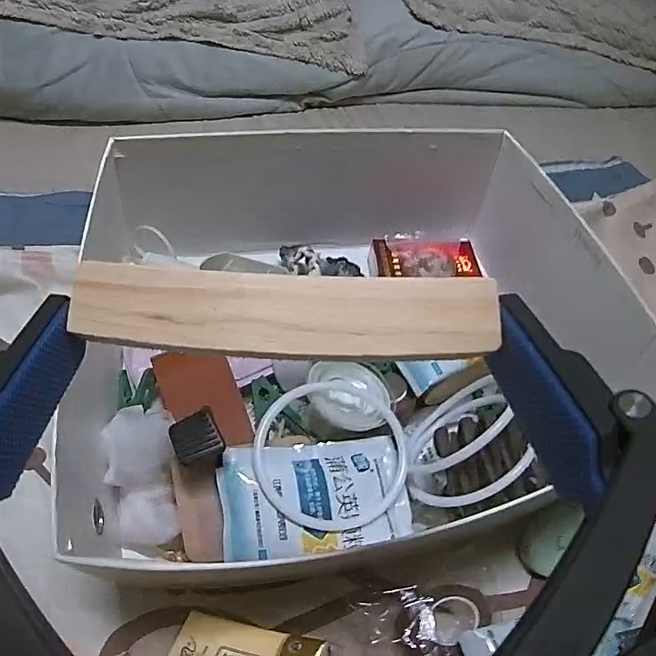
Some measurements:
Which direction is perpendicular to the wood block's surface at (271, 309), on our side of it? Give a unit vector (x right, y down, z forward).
[0.07, -0.23, -0.97]

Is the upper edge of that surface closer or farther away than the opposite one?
Farther away

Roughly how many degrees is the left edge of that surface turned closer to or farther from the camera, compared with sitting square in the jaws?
Farther by 2°

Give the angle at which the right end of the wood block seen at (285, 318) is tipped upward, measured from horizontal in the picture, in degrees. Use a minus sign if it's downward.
-2

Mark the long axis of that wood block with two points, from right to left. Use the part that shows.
(500, 316) and (70, 299)

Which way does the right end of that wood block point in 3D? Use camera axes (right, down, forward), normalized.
[1.00, 0.03, 0.07]

